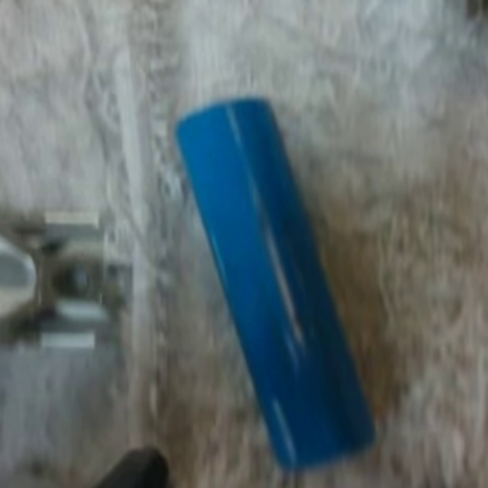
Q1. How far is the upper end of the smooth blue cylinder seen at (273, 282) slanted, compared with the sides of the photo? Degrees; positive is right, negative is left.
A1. -18

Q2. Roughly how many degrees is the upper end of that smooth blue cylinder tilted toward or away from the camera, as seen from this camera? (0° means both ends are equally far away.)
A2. Away by 4 deg

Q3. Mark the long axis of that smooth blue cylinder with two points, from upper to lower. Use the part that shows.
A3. (214, 105) and (331, 461)

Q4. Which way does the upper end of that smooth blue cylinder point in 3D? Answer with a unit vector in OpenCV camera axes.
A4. (-0.31, -0.94, 0.12)

